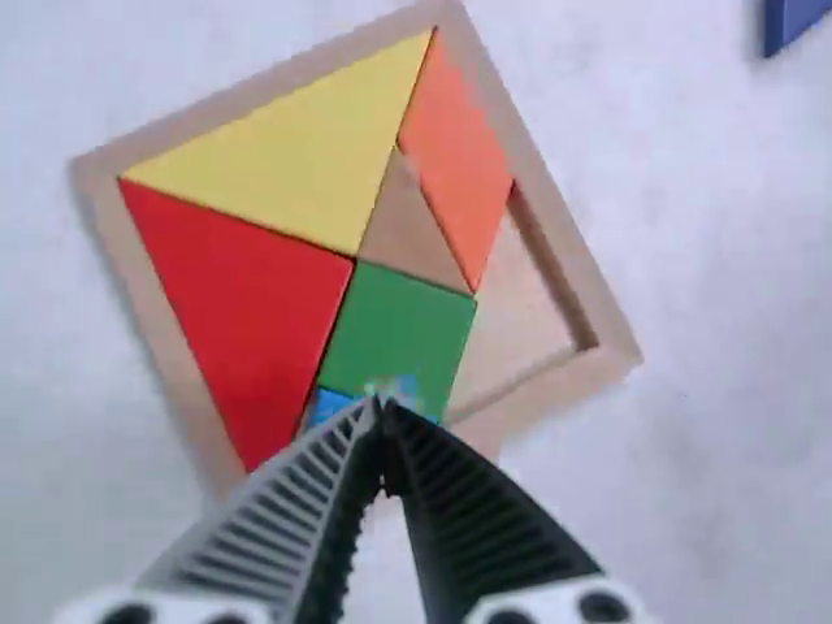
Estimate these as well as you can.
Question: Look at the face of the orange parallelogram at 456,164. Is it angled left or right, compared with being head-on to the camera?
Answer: right

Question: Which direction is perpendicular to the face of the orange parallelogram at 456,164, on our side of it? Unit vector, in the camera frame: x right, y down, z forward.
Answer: x=0.11, y=-0.07, z=-0.99

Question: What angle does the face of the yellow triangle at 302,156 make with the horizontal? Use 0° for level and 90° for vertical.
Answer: 2 deg

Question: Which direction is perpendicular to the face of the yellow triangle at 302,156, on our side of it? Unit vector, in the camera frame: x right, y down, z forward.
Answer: x=0.08, y=-0.05, z=-1.00

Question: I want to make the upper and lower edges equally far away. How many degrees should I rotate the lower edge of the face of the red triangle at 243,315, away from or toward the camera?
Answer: turn it 1 deg away from the camera

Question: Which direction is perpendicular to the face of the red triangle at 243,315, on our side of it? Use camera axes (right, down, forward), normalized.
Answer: x=0.06, y=-0.02, z=-1.00

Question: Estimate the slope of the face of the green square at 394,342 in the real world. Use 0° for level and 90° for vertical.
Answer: 3 deg

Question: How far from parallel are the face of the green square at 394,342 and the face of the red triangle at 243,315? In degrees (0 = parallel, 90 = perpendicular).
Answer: 3 deg

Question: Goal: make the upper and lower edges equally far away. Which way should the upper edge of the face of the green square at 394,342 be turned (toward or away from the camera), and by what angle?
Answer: turn it 1 deg toward the camera

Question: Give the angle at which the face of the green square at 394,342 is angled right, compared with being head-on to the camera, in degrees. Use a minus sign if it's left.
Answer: 2

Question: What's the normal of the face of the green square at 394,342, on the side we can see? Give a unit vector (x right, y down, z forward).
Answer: x=0.08, y=-0.06, z=-1.00

